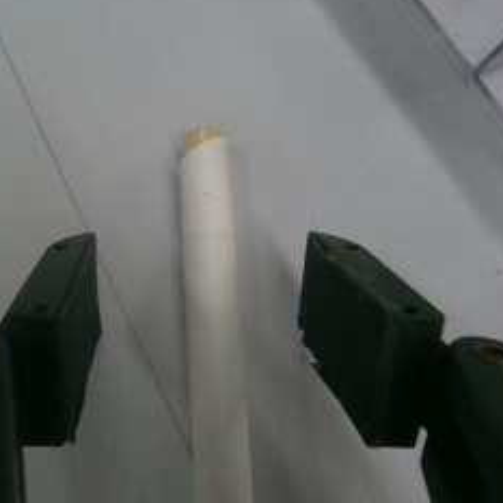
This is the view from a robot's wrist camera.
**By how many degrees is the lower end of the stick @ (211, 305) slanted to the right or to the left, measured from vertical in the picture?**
3° right

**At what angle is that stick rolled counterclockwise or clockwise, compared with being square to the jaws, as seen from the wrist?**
3° CCW

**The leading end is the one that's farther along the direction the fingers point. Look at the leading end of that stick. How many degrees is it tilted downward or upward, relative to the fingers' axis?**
61° up

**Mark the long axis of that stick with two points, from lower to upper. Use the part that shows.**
(223, 502) and (200, 128)

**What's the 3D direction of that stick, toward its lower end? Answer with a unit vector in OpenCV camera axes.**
(0.07, 0.98, -0.16)

